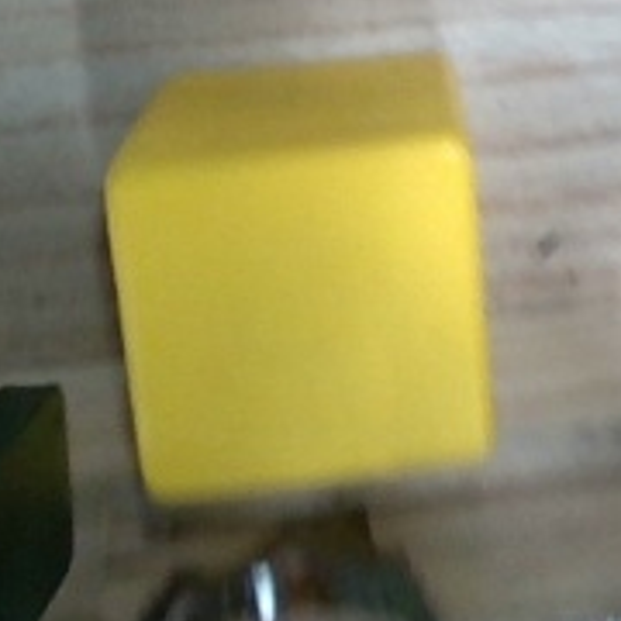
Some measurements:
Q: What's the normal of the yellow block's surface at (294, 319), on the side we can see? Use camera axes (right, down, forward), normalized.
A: (-0.05, 0.38, -0.92)
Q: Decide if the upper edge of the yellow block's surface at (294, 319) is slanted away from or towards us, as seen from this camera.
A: towards
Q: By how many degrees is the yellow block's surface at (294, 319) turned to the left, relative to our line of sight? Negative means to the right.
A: 4
